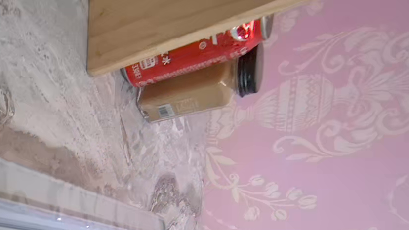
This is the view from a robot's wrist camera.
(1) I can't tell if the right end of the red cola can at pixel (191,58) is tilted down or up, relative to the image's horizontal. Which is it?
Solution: Up
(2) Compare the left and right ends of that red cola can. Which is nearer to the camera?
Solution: The right end
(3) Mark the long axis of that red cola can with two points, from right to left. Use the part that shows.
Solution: (272,30) and (124,81)
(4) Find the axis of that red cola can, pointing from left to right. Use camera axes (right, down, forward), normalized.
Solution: [0.96, -0.10, -0.25]
